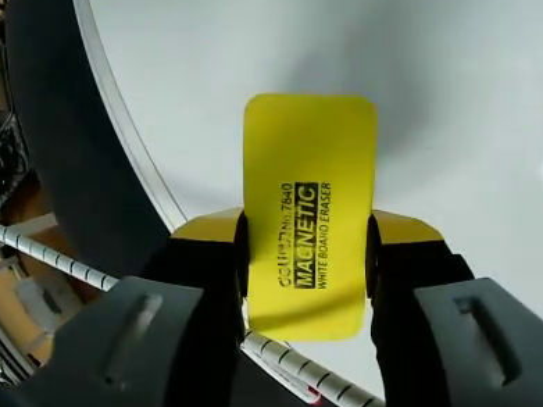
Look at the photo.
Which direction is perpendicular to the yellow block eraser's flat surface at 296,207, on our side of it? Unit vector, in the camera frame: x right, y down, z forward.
[-0.12, 0.25, -0.96]
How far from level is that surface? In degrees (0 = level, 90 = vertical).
3°.
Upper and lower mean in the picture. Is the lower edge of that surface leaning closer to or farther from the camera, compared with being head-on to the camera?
Farther.
